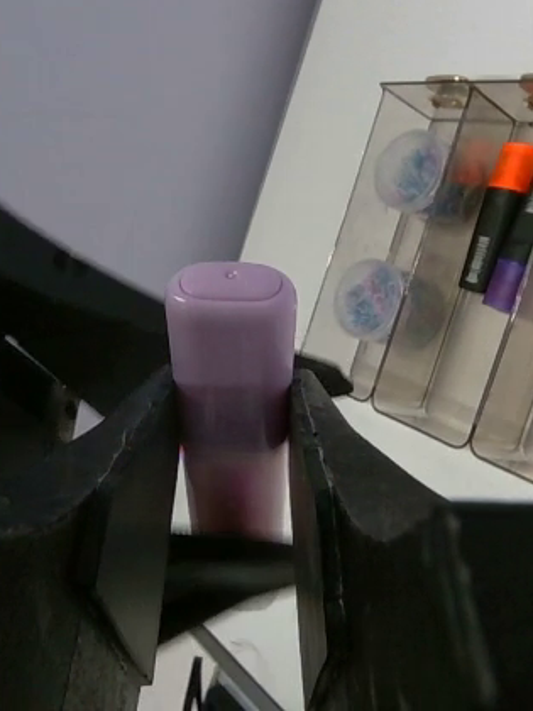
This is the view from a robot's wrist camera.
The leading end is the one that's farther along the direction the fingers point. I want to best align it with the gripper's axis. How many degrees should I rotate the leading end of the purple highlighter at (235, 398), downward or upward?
Turn it 73° downward.
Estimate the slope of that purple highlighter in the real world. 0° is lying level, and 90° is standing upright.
32°.
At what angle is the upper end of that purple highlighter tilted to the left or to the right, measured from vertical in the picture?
2° to the left.
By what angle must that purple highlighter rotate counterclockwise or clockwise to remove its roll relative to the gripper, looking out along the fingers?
0°.
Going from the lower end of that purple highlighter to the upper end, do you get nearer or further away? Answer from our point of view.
Nearer.
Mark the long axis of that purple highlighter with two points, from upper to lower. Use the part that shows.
(230, 261) and (240, 542)
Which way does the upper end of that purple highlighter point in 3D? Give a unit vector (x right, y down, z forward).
(0.00, -0.79, -0.61)
